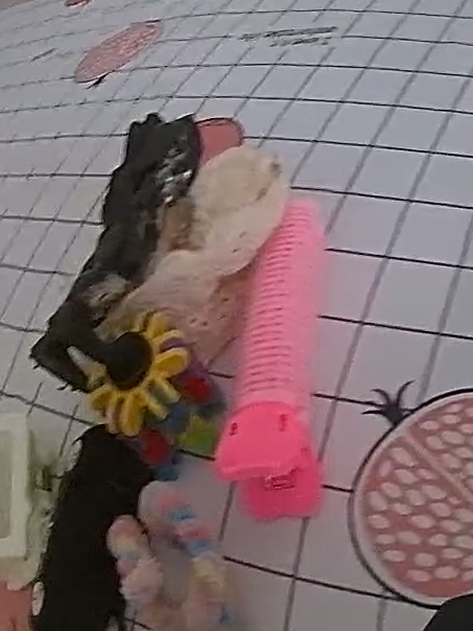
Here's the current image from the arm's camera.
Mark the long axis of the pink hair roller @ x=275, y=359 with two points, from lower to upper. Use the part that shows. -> x=269, y=520 and x=301, y=200
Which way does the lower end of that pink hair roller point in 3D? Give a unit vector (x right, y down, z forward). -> x=-0.15, y=0.80, z=-0.58
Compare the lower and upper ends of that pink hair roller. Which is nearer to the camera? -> the lower end
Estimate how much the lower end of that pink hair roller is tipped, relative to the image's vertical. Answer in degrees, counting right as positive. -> -6
